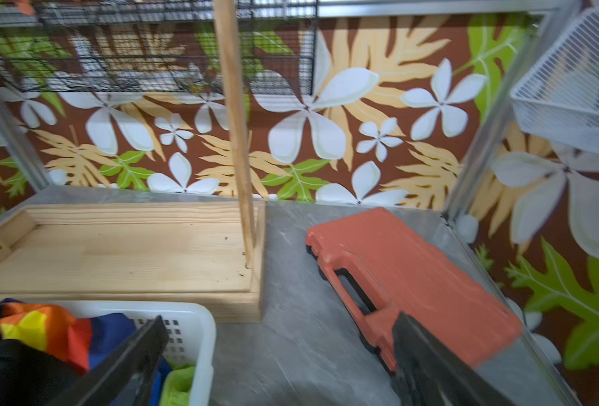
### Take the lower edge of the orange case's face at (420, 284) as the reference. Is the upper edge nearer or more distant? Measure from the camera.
More distant.

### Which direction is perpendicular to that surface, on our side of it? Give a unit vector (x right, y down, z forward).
x=0.04, y=-0.82, z=-0.58

